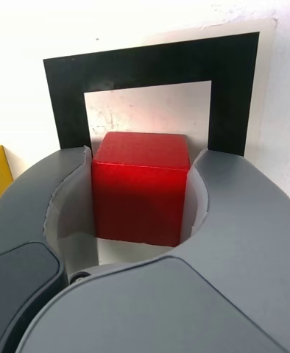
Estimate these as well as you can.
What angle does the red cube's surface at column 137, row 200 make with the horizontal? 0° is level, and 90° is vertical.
8 deg.
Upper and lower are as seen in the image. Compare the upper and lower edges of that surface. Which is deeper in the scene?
Lower.
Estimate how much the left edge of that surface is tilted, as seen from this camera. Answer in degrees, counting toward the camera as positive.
-8
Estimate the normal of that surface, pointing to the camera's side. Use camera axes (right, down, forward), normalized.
(-0.10, 0.39, -0.92)
